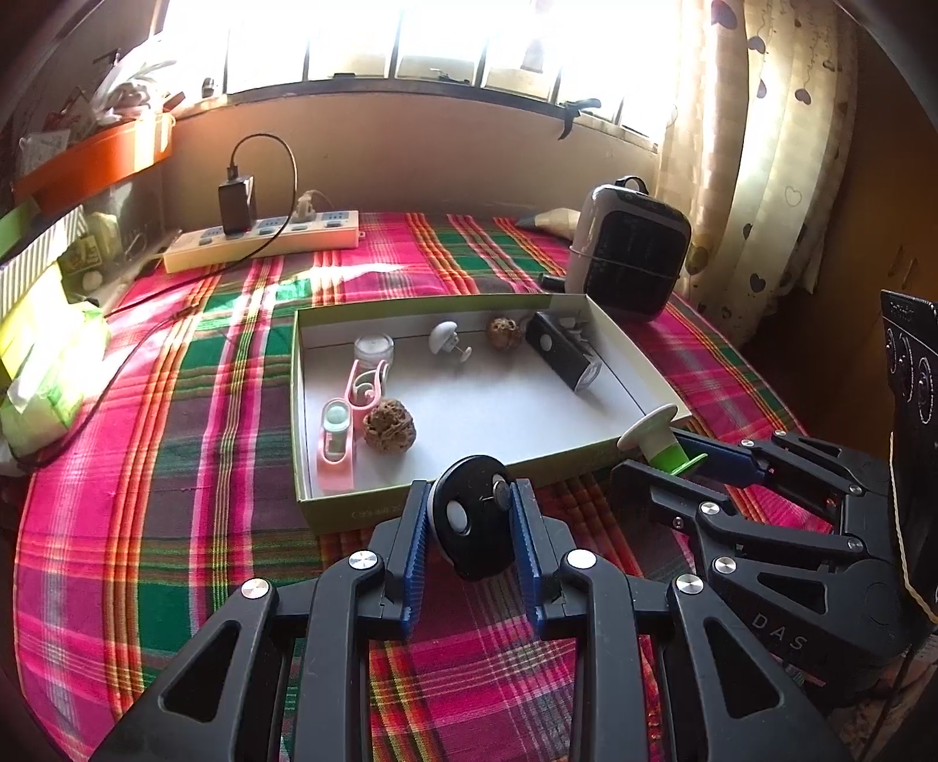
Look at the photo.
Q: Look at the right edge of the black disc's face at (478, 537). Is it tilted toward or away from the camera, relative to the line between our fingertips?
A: away
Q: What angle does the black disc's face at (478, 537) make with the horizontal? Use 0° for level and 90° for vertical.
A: 31°
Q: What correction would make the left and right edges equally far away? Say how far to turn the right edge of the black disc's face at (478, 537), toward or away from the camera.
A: turn it toward the camera by 27°
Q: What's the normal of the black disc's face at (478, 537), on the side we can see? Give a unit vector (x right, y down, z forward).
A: (0.43, -0.30, -0.85)
